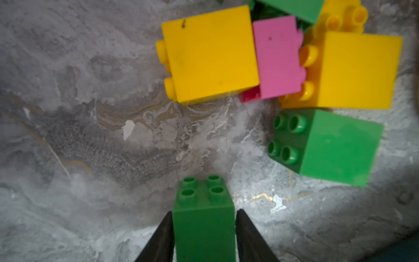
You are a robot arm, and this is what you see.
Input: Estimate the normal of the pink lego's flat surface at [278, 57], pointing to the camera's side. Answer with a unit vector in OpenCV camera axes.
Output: (0.08, 0.14, -0.99)
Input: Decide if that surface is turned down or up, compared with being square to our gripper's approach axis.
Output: Up.
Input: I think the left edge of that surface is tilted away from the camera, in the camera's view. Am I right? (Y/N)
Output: N
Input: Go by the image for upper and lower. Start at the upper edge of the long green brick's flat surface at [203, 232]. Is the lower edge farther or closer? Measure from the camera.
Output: Farther.
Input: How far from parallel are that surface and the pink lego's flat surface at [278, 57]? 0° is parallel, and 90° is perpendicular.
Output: 4°.
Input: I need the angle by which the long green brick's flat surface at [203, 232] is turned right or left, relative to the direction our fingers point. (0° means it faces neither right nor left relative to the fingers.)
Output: 1° left.
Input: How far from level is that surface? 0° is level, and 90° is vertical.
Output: 4°.
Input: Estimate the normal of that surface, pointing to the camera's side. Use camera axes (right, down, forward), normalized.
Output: (0.02, 0.09, -1.00)
